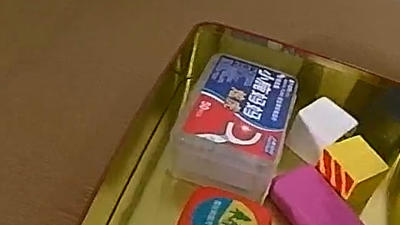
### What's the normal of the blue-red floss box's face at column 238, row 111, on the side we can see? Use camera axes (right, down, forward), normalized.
(0.16, -0.73, -0.67)

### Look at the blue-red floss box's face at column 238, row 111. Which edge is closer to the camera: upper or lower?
Lower.

